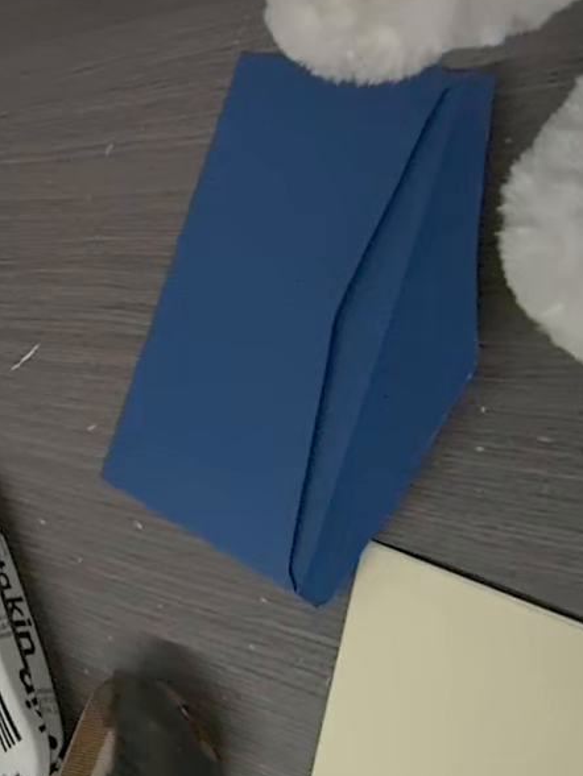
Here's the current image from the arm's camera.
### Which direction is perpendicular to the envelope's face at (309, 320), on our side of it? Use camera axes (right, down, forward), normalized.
x=-0.45, y=-0.13, z=-0.89

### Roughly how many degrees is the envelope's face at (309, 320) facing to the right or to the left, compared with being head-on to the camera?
26° left

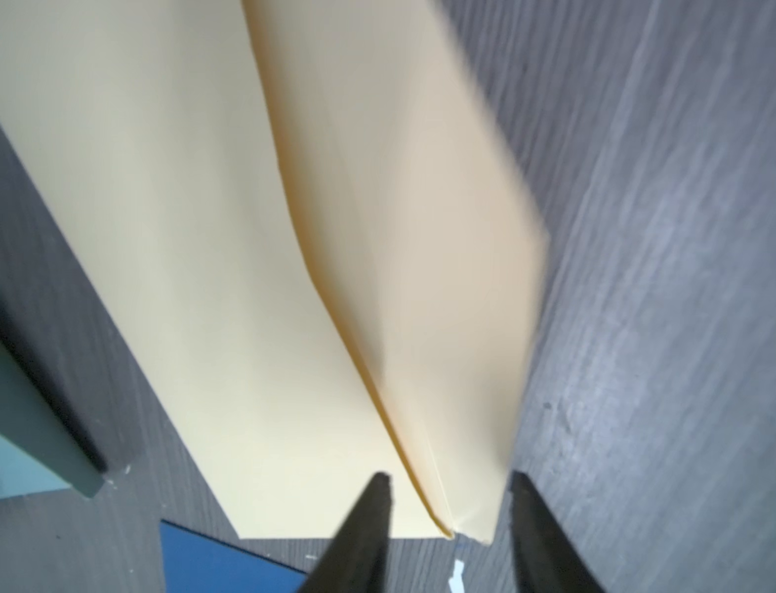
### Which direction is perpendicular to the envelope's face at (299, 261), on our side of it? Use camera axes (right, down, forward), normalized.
x=-0.34, y=0.35, z=-0.87

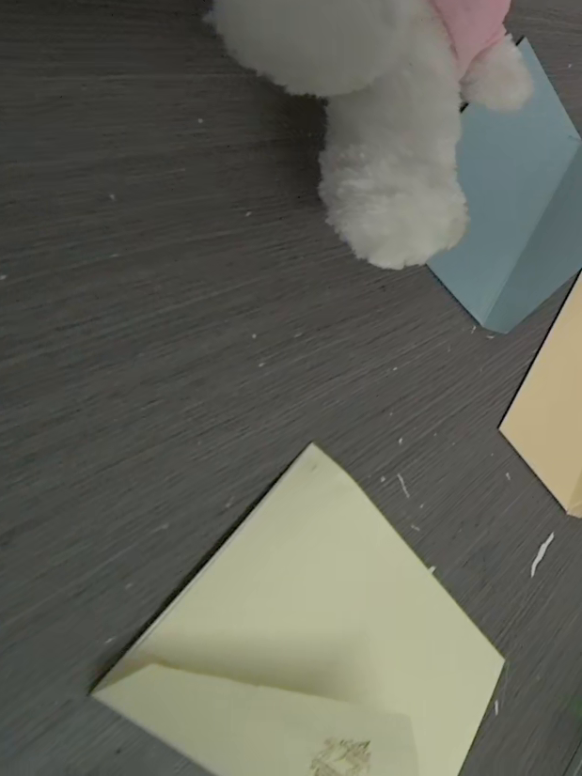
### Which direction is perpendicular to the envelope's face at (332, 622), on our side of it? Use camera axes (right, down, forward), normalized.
x=0.63, y=-0.02, z=-0.78

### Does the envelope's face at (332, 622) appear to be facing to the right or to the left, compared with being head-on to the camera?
right

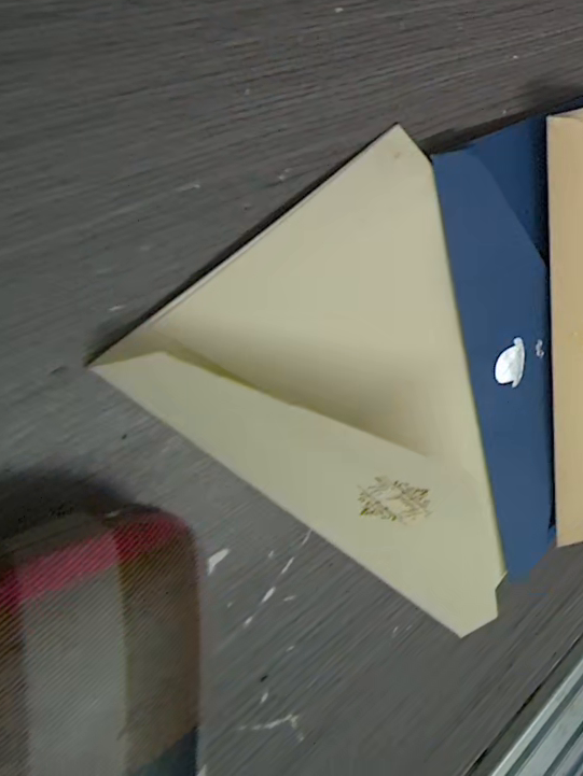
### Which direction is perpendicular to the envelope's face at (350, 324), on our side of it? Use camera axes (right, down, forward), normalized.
x=0.51, y=0.28, z=-0.81

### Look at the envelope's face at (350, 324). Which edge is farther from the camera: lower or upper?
lower

